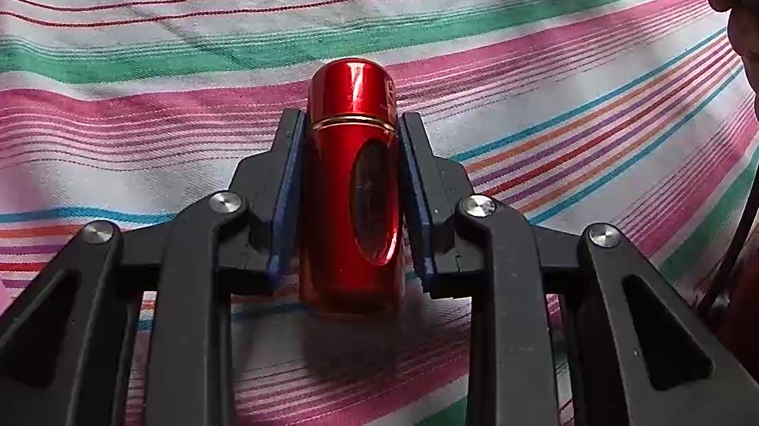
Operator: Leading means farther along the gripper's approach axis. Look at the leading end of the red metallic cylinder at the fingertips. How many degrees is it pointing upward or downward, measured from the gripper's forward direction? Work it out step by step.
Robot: Ends: upper (x=354, y=58); lower (x=347, y=313)
Axis, lower to upper (right, down, forward): x=0.00, y=-0.98, z=0.22
Fingers: x=-0.07, y=-0.68, z=0.73
Result: upward by 35 deg
